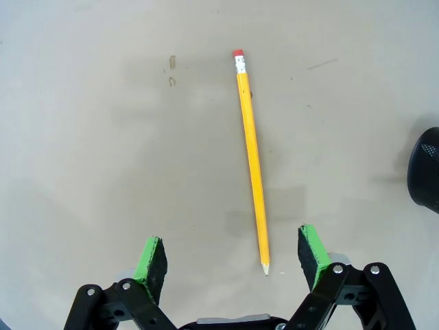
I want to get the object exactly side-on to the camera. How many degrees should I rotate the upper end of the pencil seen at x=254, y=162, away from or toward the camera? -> Turn it away from the camera by 16°.
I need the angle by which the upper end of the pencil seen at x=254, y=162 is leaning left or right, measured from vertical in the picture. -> Left by 7°.
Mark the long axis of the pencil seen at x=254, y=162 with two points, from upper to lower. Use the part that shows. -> x=237, y=49 and x=266, y=275
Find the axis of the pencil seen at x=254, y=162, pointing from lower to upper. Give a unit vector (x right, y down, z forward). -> (-0.15, -0.96, -0.22)
